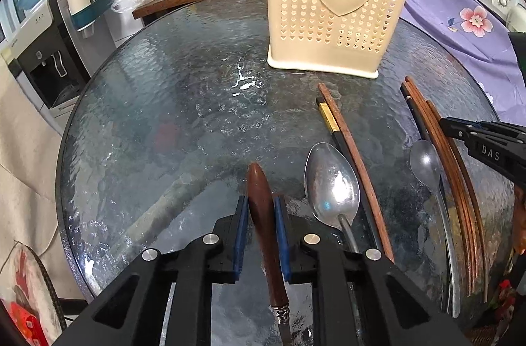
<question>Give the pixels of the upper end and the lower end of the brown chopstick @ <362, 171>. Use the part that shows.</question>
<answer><320, 82> and <390, 263></answer>
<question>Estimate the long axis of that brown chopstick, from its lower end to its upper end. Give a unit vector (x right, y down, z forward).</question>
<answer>[-0.16, -0.89, 0.43]</answer>
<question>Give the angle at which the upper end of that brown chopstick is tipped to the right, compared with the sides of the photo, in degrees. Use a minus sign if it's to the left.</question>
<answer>-21</answer>
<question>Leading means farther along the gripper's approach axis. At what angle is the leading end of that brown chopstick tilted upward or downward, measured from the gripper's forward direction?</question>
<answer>42 degrees upward</answer>
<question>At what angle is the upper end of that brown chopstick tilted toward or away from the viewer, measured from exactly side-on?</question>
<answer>22 degrees away from the viewer</answer>
